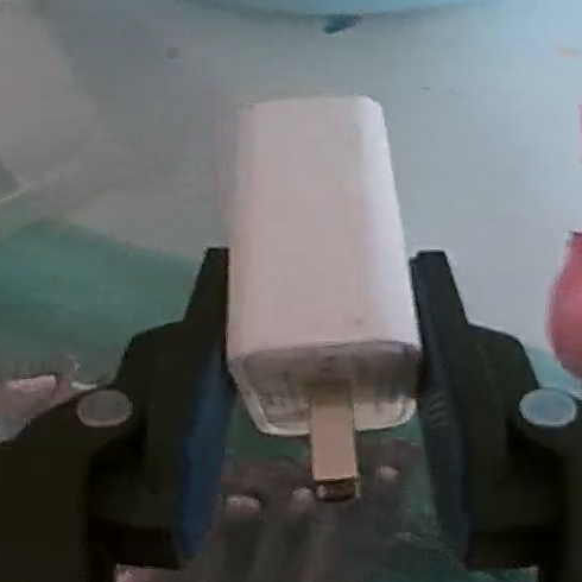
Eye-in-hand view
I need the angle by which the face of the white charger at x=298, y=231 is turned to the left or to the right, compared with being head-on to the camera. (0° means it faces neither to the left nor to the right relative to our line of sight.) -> 15 degrees to the left
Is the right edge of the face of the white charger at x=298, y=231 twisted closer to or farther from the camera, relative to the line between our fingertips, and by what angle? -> 11 degrees closer to the camera
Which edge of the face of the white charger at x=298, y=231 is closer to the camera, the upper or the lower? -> The lower edge
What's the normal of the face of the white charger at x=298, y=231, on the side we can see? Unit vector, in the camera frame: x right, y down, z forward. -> (-0.22, -0.51, -0.83)
